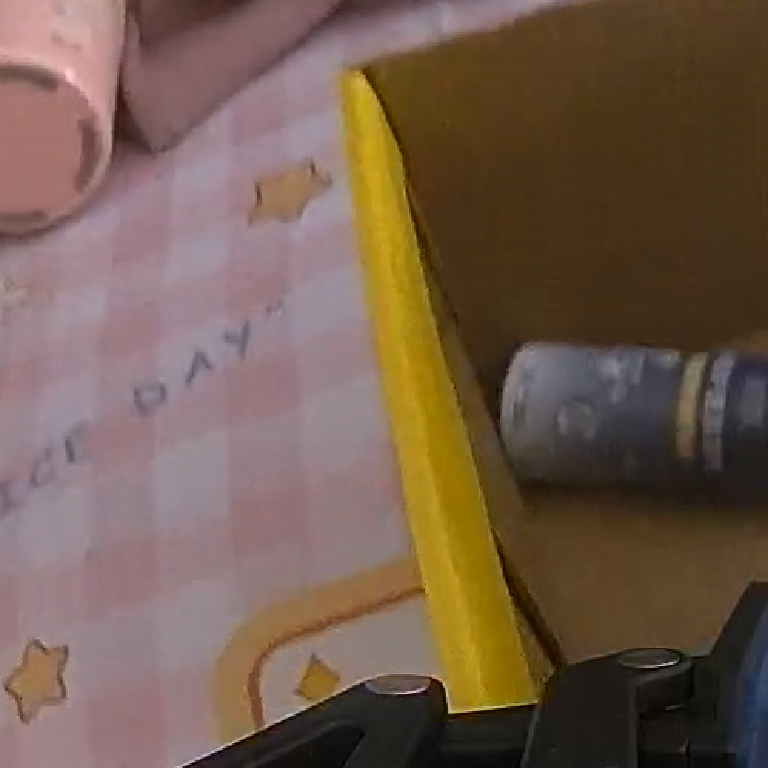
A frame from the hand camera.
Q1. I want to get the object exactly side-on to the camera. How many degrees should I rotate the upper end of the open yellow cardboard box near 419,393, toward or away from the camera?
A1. Turn it 50 deg toward the camera

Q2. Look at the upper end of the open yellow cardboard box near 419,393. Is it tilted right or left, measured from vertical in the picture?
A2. Left

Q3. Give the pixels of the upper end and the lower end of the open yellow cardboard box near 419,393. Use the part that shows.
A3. 362,71 and 502,709

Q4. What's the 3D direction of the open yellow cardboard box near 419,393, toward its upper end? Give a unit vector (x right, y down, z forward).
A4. (-0.13, -0.68, 0.72)

